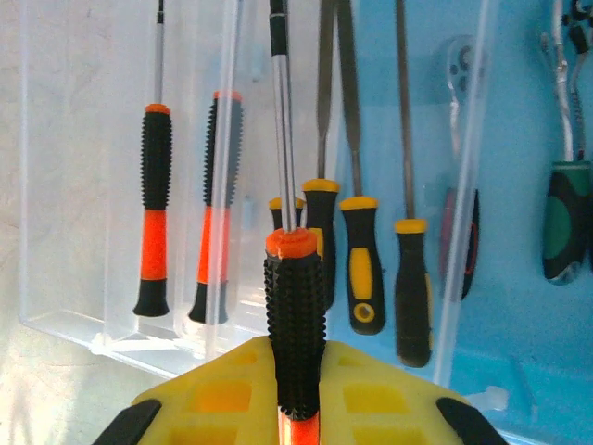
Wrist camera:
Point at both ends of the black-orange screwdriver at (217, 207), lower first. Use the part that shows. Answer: (207, 322) and (228, 90)
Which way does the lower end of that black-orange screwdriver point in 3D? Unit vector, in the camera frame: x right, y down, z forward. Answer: x=-0.10, y=0.99, z=0.05
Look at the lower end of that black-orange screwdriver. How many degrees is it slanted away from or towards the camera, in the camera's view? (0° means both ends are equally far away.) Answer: away from the camera by 2 degrees
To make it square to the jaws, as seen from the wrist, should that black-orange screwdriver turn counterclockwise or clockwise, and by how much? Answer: turn it counterclockwise by 7 degrees
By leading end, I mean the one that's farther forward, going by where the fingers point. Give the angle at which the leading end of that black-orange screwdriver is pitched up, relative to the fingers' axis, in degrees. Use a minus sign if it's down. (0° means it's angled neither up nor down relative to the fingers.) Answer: 67
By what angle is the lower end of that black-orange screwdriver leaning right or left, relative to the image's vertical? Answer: left by 5 degrees
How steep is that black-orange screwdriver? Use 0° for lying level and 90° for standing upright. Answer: 3 degrees
